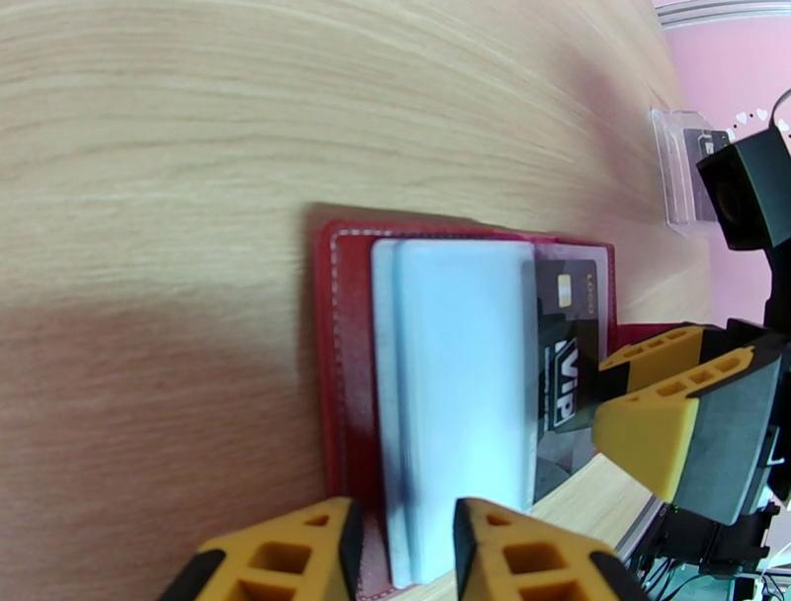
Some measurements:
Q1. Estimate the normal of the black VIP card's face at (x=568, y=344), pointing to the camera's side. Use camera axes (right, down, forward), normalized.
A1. (0.62, -0.03, -0.79)

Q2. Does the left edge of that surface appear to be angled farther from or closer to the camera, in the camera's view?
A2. Closer to the camera.

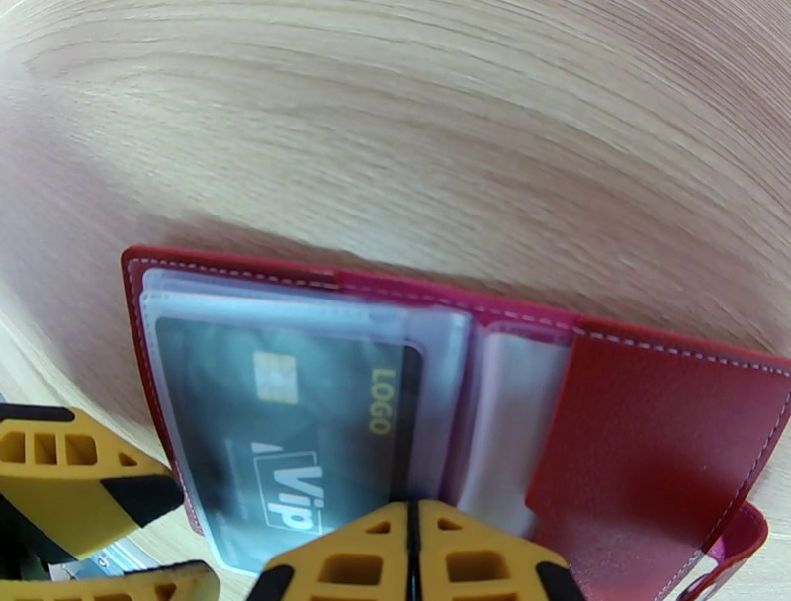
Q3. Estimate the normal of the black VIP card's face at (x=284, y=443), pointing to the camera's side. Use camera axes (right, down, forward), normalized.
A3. (-0.08, 0.33, -0.94)

